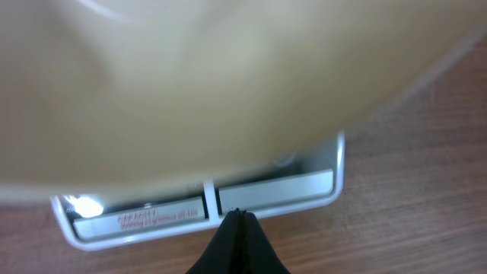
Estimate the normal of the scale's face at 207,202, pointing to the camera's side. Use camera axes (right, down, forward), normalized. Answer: [0.16, 0.29, -0.94]
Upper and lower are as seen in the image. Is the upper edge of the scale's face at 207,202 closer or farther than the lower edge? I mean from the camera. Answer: closer
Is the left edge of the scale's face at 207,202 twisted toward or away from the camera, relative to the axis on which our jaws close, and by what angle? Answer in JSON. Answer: {"direction": "toward", "degrees": 10}
